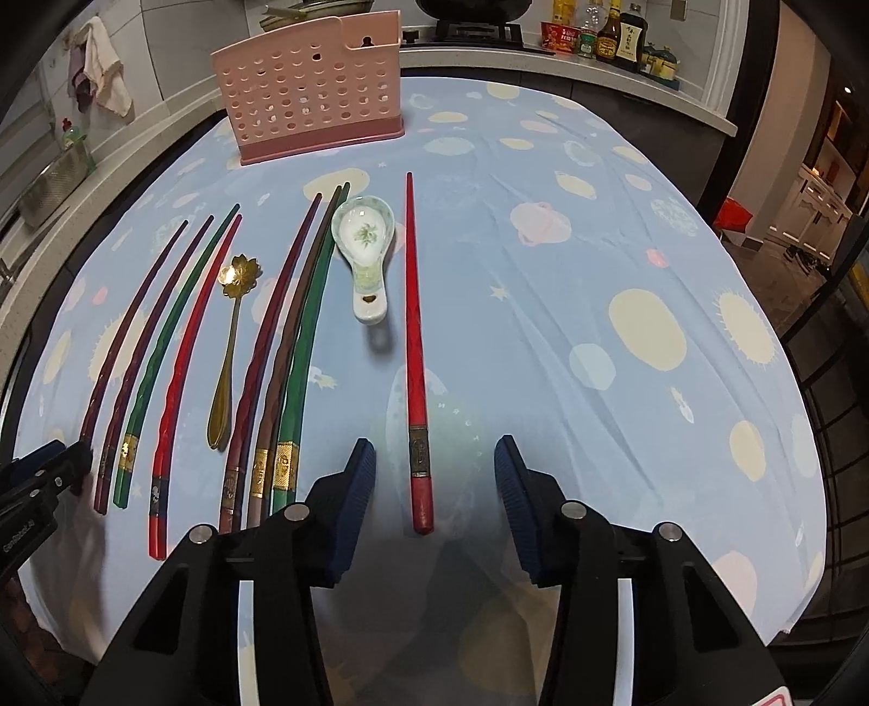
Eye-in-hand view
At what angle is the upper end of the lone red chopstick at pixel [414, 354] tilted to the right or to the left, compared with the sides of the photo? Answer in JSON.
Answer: {"direction": "left", "degrees": 2}
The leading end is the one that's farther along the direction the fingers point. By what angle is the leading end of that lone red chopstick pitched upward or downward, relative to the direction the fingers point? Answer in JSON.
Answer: {"direction": "up", "degrees": 45}
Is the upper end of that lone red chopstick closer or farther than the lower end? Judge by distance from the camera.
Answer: farther
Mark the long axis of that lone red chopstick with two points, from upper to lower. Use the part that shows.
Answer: [409, 172] and [423, 535]
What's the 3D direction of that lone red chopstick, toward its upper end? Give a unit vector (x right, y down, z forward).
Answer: [-0.06, -0.84, 0.54]
